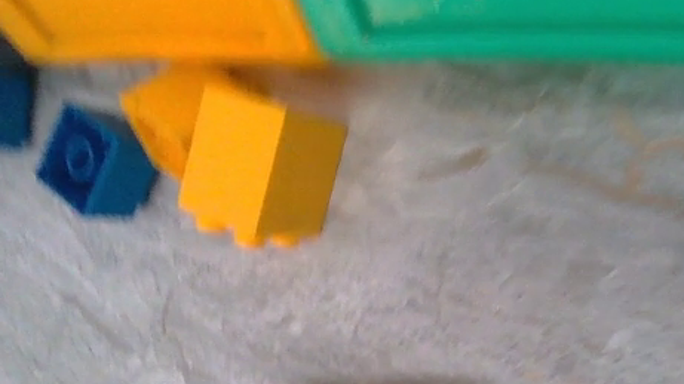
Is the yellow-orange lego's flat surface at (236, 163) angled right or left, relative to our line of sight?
left
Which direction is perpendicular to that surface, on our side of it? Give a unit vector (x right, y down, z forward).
[-0.54, -0.07, -0.84]
